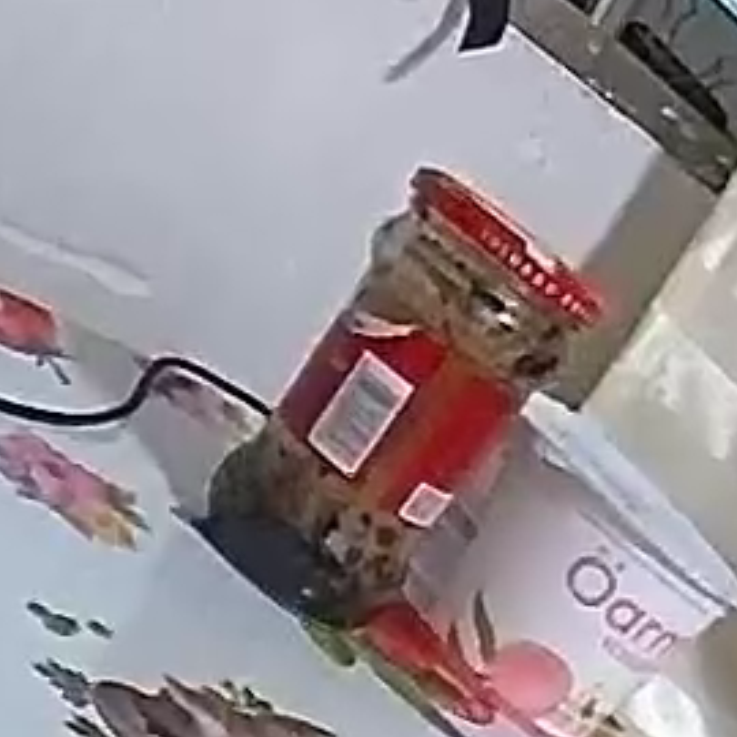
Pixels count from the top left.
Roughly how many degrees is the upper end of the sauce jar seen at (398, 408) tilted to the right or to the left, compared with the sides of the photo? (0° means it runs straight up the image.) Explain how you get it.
Ends: upper (523, 225); lower (267, 590)
Result: 35° right.

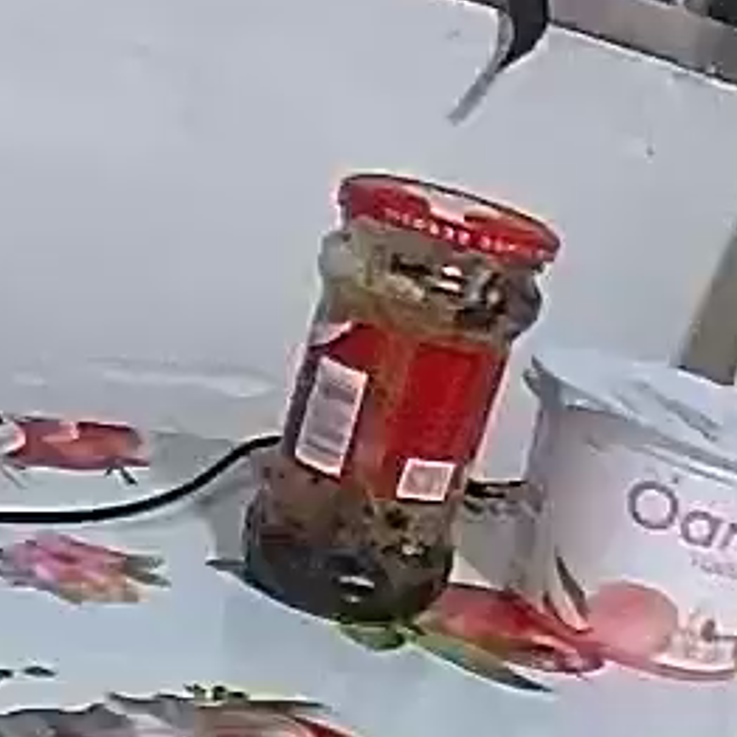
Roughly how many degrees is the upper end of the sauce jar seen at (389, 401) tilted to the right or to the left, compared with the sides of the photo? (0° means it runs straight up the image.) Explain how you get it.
Ends: upper (451, 188); lower (328, 616)
Result: 16° right.

